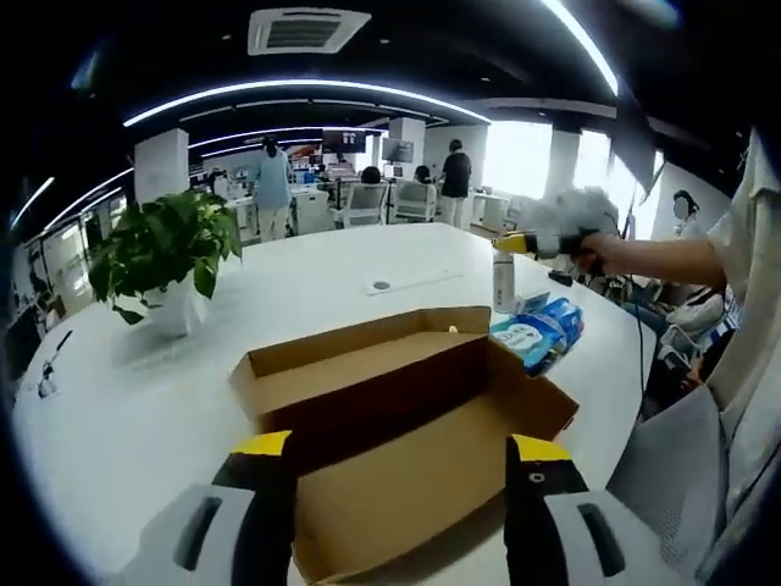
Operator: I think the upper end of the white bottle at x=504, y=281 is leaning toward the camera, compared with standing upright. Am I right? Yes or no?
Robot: No
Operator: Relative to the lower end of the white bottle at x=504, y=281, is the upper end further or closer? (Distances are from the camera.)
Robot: Closer
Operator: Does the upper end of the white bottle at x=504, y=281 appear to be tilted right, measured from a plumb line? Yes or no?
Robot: No
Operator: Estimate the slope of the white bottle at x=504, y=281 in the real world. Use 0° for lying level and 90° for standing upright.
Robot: 72°
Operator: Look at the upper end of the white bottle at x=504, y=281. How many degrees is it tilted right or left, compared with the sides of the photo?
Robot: Left by 1°
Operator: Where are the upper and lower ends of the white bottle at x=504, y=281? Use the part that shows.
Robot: x=502, y=250 and x=504, y=313
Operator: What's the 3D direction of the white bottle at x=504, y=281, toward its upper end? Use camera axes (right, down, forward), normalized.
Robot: (-0.13, -0.97, -0.21)
